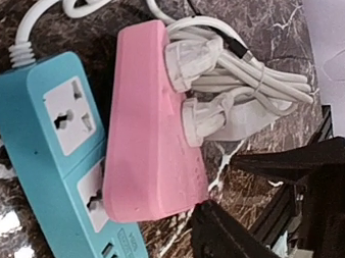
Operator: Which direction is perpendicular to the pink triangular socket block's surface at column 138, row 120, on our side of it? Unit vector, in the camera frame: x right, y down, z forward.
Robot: [-0.19, -0.48, -0.86]
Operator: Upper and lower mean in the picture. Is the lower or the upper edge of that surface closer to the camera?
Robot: Lower.
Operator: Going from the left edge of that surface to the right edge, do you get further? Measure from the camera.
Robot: No.
